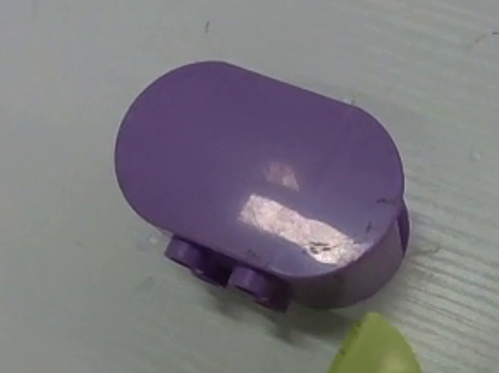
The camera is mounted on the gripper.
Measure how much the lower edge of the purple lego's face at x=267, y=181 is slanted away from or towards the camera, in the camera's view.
21° towards

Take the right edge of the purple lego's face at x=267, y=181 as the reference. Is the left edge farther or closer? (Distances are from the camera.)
farther

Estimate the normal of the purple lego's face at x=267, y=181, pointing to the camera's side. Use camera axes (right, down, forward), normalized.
x=-0.26, y=-0.34, z=-0.90

